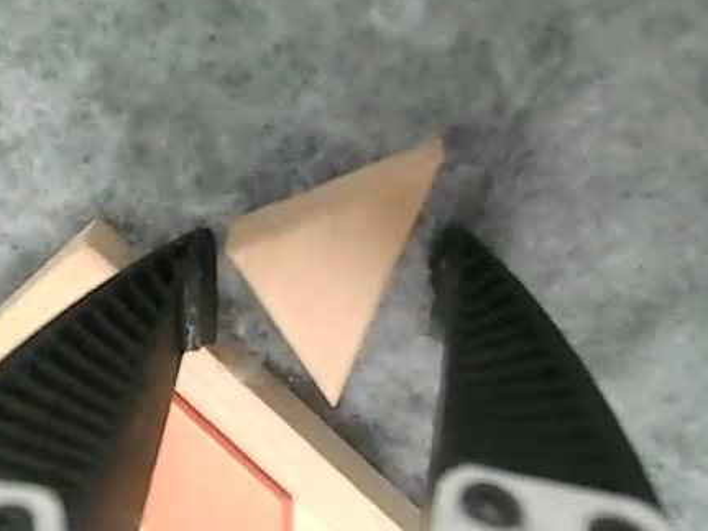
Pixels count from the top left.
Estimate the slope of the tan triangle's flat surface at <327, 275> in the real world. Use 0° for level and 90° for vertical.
4°
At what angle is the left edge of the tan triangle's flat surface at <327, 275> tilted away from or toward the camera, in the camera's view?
2° toward
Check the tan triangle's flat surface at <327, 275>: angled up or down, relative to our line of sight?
down
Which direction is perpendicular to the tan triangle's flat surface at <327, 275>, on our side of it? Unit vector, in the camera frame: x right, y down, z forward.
[0.06, 0.49, -0.87]
